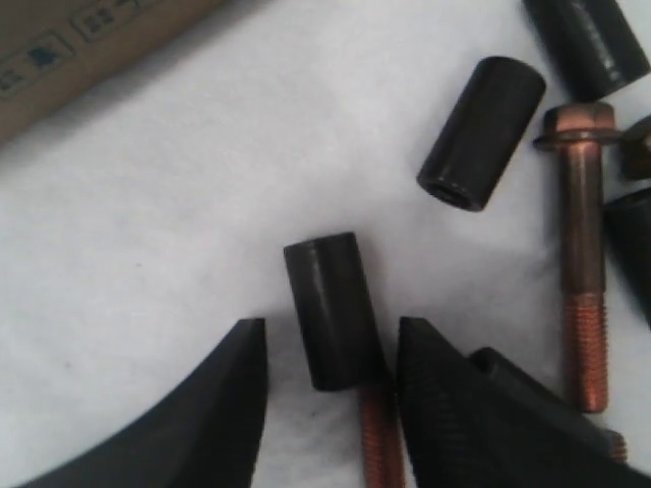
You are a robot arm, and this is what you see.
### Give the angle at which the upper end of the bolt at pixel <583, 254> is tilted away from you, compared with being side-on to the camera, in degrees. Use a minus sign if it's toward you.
-5

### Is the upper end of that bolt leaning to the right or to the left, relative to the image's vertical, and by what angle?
to the left by 3°

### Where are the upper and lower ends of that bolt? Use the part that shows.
<576, 103> and <591, 412>

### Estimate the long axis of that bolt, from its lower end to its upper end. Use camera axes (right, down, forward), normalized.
(-0.05, -1.00, -0.05)

